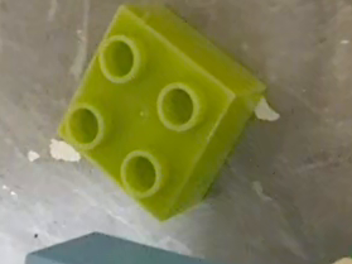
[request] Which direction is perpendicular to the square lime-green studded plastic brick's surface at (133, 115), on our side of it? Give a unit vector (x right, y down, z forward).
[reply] [-0.33, 0.09, -0.94]
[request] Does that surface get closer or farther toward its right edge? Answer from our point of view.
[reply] Closer
